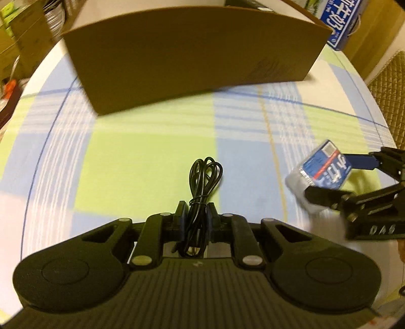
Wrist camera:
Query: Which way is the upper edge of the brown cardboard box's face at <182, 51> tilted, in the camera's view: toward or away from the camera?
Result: Toward.
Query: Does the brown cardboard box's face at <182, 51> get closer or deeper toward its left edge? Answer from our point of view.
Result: Closer.
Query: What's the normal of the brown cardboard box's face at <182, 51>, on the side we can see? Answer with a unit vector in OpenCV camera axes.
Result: [0.34, 0.88, -0.34]
